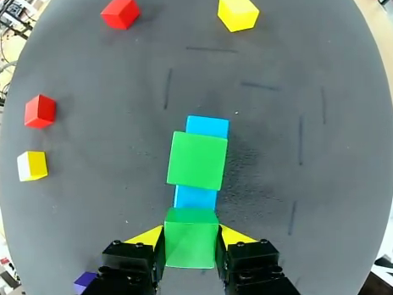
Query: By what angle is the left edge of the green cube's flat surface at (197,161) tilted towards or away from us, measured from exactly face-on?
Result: 2 degrees away.
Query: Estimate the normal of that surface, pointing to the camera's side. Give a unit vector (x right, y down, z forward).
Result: x=-0.04, y=-0.04, z=-1.00
